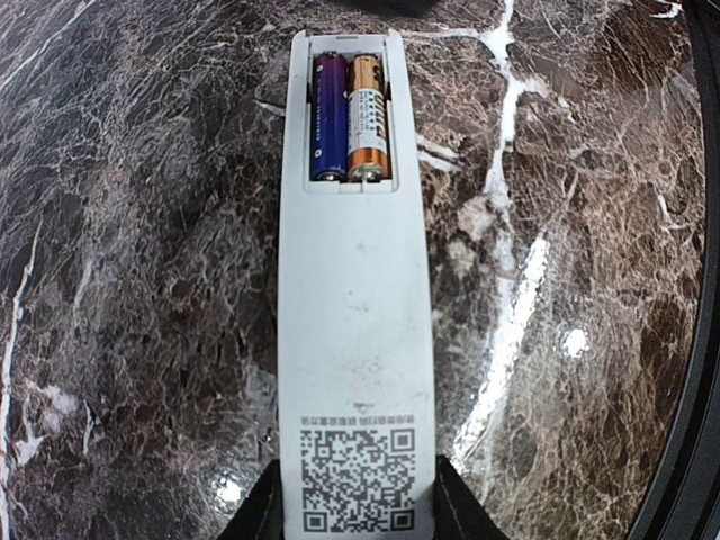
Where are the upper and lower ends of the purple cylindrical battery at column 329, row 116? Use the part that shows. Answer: column 329, row 53 and column 329, row 180
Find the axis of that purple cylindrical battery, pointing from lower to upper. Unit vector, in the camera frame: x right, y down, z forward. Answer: (-0.03, -0.97, 0.24)
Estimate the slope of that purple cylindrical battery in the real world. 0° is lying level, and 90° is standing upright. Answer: 0°.
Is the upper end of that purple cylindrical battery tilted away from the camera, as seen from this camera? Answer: Yes.
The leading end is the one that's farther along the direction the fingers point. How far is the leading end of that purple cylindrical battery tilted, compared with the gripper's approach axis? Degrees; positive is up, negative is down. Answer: 52
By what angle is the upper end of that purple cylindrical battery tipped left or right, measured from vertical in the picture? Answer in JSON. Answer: {"direction": "none", "degrees": 0}
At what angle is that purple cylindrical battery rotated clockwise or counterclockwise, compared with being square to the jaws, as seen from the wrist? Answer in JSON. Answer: {"direction": "counterclockwise", "degrees": 1}
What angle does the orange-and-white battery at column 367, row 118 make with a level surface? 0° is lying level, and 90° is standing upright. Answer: 1°.
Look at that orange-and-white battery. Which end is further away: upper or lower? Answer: Upper.
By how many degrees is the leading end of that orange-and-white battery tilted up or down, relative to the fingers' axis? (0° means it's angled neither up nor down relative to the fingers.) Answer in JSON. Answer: {"direction": "up", "degrees": 51}
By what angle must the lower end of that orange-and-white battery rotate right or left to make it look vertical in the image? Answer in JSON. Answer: {"turn": "left", "degrees": 1}
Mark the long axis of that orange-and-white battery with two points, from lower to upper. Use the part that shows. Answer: column 368, row 180 and column 366, row 55
